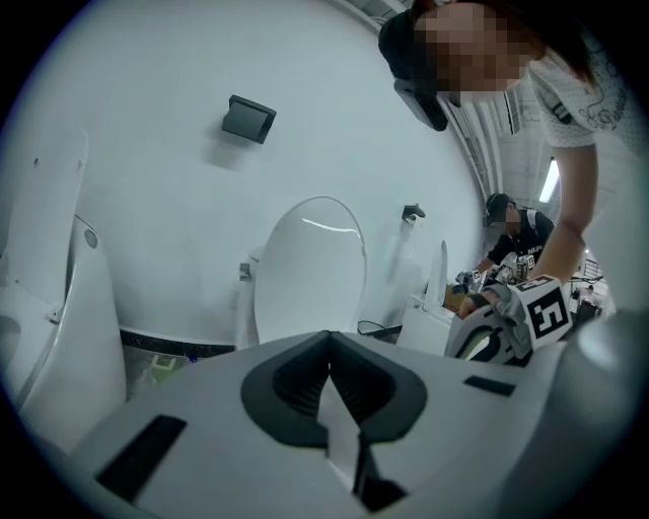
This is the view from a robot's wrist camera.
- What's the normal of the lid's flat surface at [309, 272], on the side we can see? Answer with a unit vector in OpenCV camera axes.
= [0.53, 0.07, -0.84]
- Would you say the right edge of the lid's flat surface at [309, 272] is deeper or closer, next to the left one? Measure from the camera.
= deeper
